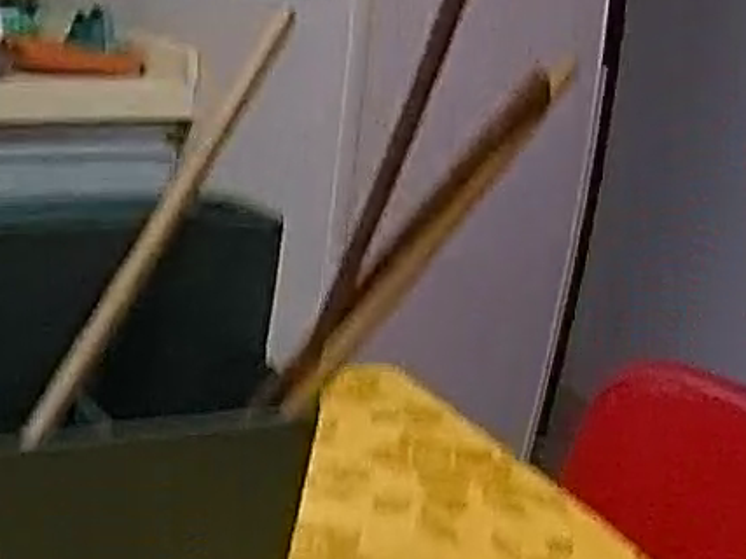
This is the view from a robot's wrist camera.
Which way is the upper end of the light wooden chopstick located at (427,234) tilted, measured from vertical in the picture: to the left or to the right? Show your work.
Ends: upper (565,58); lower (282,410)
Result: Right.
